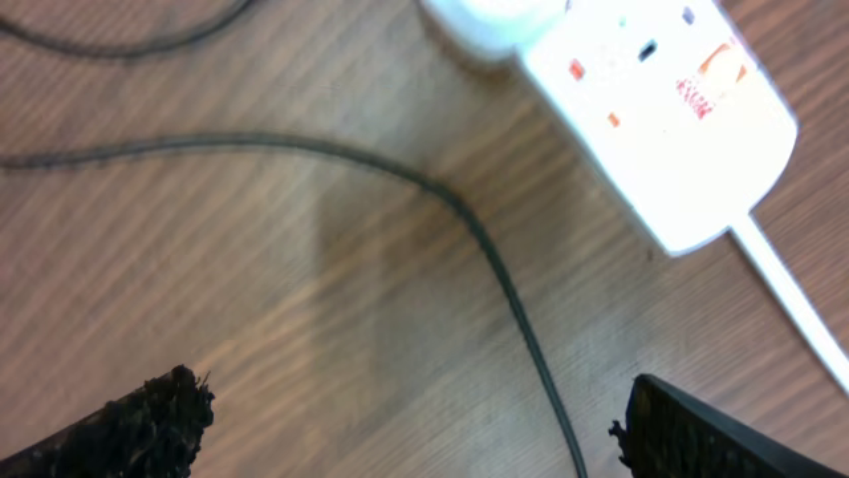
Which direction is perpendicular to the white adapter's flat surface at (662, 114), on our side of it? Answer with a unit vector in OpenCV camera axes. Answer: (-0.04, 0.25, -0.97)
